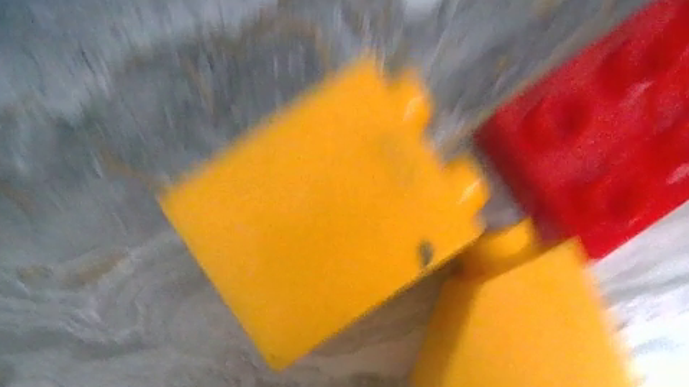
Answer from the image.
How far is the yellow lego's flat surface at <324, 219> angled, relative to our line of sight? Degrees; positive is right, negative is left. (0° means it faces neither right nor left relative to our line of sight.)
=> -2
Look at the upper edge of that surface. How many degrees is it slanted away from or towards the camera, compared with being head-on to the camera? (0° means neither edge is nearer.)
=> away by 4°
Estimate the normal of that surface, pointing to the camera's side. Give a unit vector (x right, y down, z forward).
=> x=-0.01, y=-0.11, z=-0.99
